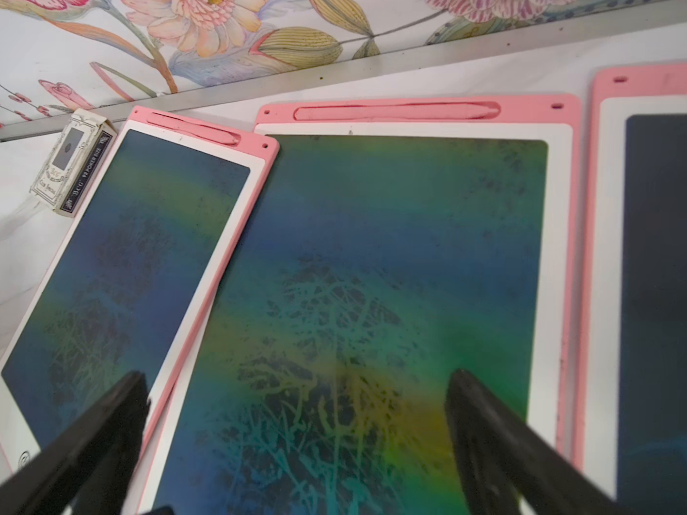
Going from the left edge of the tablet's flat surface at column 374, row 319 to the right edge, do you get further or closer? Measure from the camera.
Closer
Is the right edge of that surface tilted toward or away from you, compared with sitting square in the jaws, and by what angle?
Toward by 25 degrees
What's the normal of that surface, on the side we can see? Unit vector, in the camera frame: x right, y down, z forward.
x=-0.29, y=-0.23, z=-0.93
